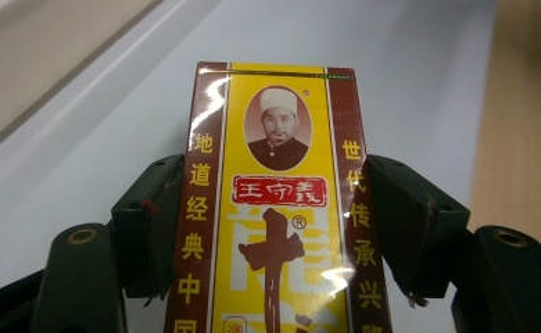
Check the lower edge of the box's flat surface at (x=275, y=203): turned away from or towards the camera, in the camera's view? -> Towards.
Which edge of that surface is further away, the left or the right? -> Right.
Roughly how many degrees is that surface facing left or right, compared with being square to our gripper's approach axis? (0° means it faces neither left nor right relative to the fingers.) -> Right by 4 degrees.
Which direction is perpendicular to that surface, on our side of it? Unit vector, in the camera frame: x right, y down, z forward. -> (0.12, -0.41, -0.90)
